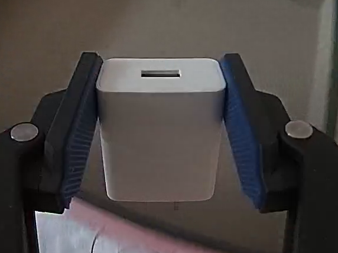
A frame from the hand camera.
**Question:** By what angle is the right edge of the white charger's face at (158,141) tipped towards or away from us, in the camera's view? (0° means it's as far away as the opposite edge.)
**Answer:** 1° away

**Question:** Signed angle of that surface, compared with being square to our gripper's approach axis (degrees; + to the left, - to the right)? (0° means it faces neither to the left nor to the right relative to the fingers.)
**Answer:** -1

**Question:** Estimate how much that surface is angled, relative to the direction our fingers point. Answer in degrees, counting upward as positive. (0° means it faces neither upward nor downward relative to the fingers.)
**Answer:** -1

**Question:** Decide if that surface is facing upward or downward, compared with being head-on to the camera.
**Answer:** down

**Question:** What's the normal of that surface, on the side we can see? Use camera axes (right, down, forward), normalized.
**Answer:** [0.04, 0.64, -0.77]

